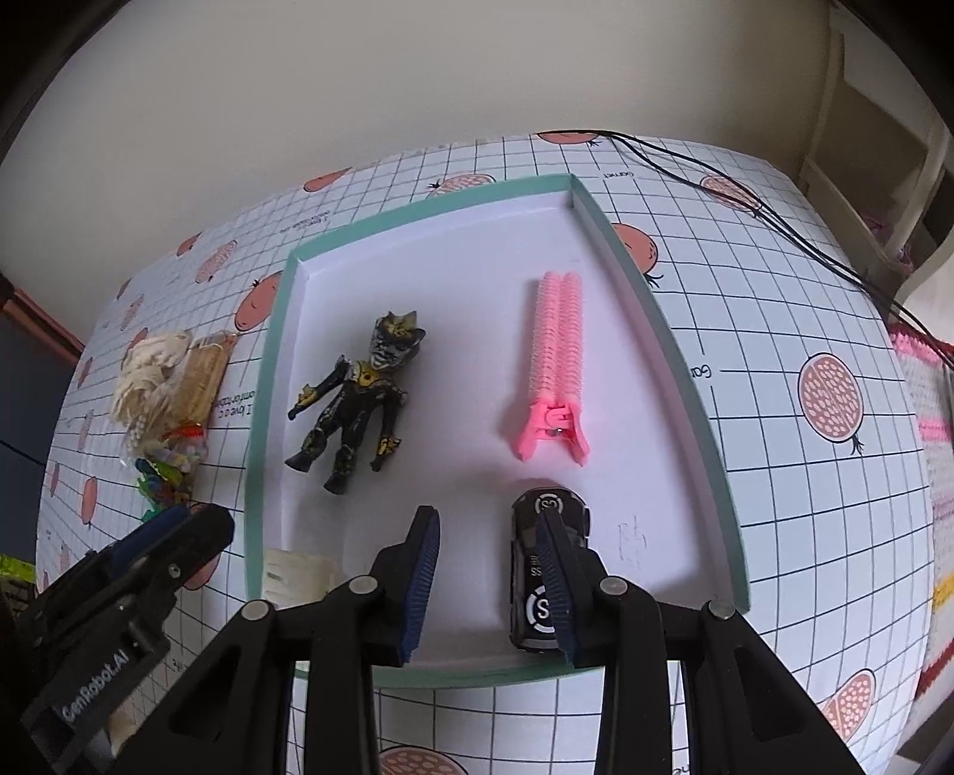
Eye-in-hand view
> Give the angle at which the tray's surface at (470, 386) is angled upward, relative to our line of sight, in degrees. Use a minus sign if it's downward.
28
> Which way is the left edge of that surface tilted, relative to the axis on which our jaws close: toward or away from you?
Away.
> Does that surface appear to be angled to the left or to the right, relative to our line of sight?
Left.
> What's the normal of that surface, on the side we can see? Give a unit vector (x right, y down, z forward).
[-0.18, -0.46, -0.87]
